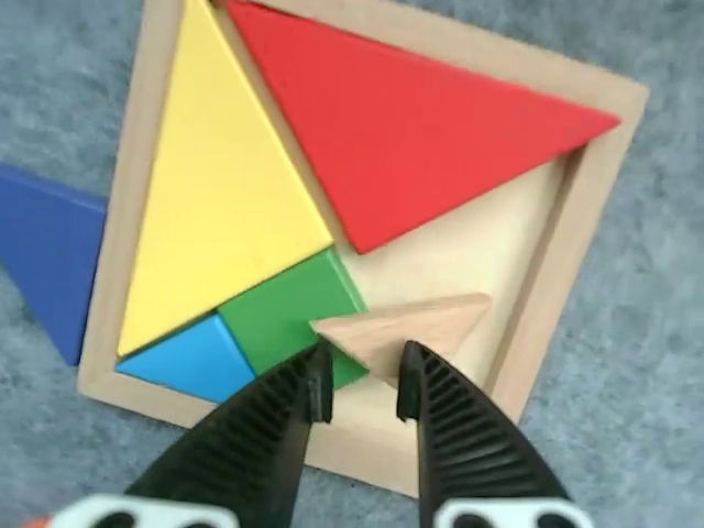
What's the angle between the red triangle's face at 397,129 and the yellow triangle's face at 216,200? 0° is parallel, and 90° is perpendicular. 1°
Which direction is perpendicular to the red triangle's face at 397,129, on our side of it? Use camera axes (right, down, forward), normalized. (-0.11, 0.21, -0.97)
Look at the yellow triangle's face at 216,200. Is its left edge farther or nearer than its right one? farther
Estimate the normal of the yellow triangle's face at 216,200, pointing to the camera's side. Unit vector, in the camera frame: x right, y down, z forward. (-0.11, 0.20, -0.97)
